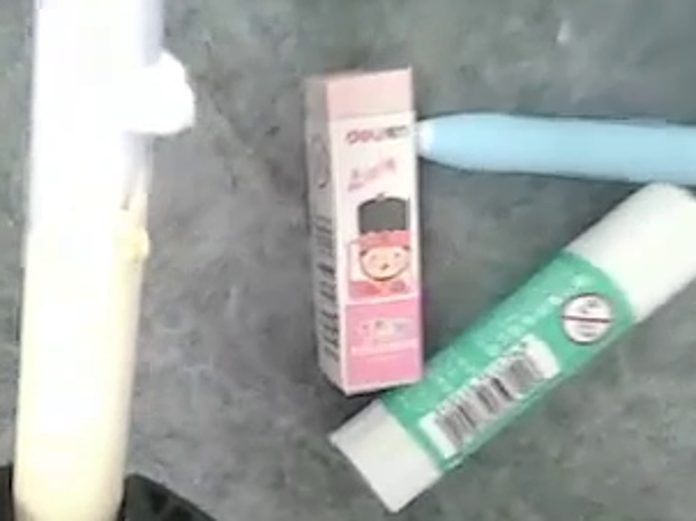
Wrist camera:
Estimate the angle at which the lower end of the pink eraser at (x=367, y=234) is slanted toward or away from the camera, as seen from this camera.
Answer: Away by 7°
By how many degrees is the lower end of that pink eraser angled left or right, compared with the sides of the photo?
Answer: Right by 2°
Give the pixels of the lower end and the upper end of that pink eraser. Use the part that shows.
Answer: (x=371, y=392) and (x=362, y=72)
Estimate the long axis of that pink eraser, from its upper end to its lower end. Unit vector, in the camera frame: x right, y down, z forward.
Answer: [0.04, 0.99, 0.14]
